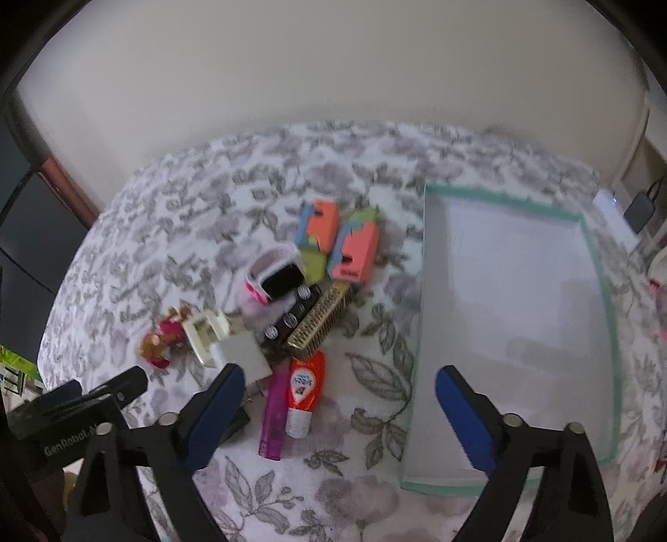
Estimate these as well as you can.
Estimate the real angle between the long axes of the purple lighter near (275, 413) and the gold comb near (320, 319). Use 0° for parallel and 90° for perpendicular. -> 26 deg
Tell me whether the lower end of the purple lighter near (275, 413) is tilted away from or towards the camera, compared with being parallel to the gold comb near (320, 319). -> away from the camera
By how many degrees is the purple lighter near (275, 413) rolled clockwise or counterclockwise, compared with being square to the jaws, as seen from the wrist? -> 7 deg clockwise
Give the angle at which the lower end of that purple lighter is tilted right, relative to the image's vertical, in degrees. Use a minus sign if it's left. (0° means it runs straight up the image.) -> -8
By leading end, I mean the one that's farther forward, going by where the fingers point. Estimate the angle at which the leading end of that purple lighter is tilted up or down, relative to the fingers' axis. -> 47 deg up
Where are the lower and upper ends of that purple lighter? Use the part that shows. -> (269, 459) and (282, 367)
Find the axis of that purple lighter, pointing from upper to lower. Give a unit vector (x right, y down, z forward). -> x=-0.10, y=0.83, z=-0.54
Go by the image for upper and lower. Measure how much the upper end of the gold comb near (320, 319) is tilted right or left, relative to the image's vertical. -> 35 deg right
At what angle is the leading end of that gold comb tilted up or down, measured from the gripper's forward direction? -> 30 deg up
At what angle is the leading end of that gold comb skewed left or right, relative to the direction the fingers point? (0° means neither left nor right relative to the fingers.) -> 30 deg right
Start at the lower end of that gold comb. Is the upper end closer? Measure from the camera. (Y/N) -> N
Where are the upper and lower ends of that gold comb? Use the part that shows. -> (347, 280) and (294, 357)
